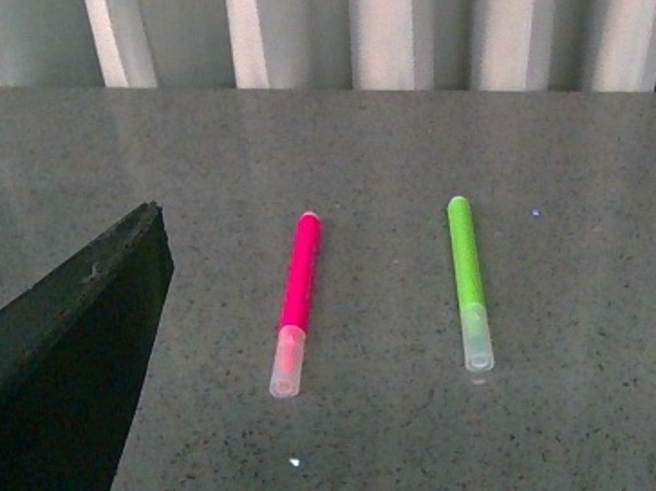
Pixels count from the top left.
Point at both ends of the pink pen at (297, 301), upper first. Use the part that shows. (311, 212) and (283, 397)
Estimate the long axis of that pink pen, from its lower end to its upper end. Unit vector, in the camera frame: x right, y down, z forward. x=0.08, y=-0.70, z=0.71
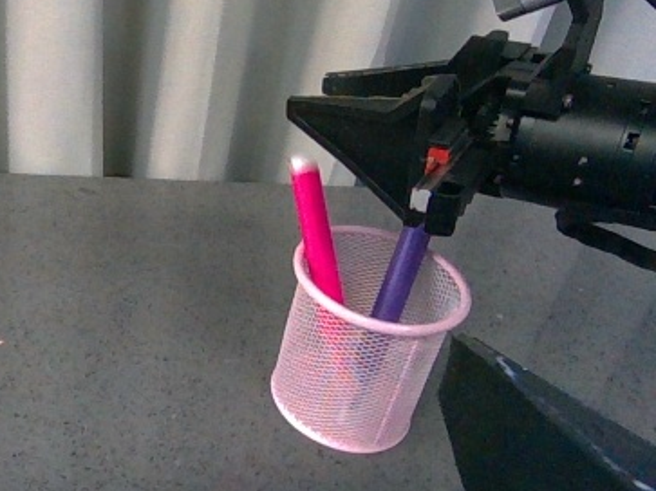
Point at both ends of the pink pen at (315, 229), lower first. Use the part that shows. (330, 304) and (301, 155)
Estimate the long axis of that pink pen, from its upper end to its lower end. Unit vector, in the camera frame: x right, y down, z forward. x=0.16, y=0.88, z=0.44
